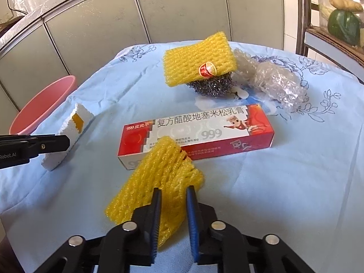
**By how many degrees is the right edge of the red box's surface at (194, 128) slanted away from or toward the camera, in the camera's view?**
toward by 10°

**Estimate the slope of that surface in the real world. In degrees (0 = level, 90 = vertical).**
1°

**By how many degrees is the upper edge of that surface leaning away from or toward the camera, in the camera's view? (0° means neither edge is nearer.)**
away by 44°

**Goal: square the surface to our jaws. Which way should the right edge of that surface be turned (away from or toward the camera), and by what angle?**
turn it away from the camera by 12°

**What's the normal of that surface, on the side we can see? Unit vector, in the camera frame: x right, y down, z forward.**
x=-0.17, y=-0.66, z=-0.73

